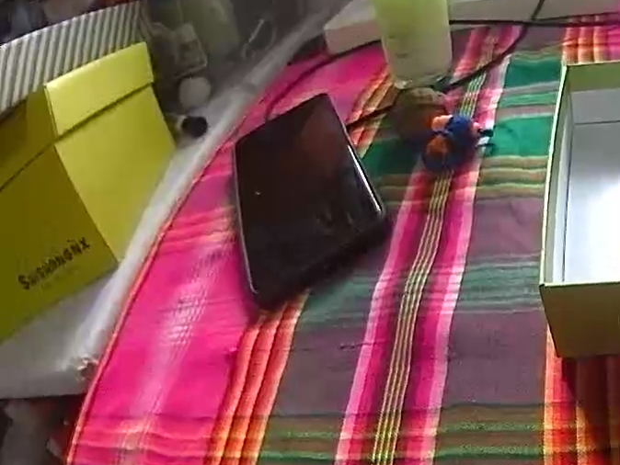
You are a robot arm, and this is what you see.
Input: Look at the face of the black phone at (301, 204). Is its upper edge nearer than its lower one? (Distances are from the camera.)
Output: nope
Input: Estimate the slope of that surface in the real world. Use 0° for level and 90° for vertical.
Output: 3°
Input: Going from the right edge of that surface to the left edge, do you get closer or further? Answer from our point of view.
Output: further
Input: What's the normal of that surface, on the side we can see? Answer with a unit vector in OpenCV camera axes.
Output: [-0.43, -0.70, -0.57]
